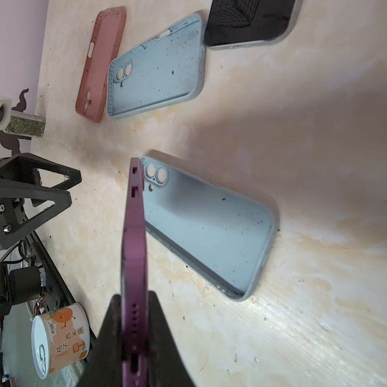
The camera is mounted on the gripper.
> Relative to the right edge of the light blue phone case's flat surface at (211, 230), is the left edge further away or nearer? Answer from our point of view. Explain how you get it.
Normal (right, down, forward): x=-0.58, y=0.00, z=-0.82
Result: Further away
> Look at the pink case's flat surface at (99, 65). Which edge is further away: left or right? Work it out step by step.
Normal (right, down, forward): x=-0.57, y=0.00, z=-0.82
Result: Left
